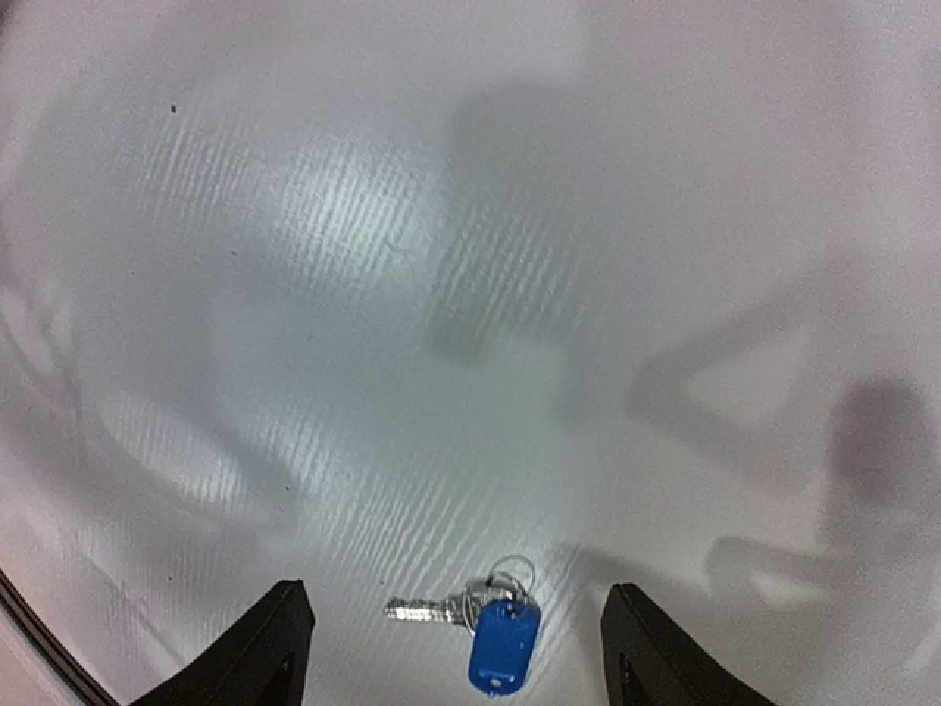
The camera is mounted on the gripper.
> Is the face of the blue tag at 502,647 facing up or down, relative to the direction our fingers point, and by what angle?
26° up
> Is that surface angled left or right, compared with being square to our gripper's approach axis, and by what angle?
14° left
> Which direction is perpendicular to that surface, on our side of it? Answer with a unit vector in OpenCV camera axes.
(-0.20, -0.01, -0.98)
